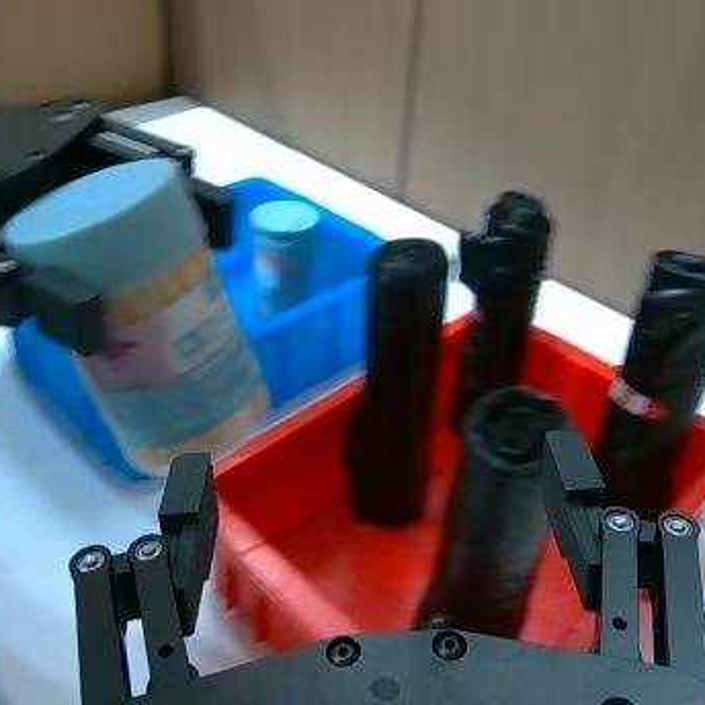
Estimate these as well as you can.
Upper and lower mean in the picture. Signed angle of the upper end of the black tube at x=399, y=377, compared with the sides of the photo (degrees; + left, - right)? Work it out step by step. Ends: upper x=413, y=239; lower x=384, y=524
Result: -6
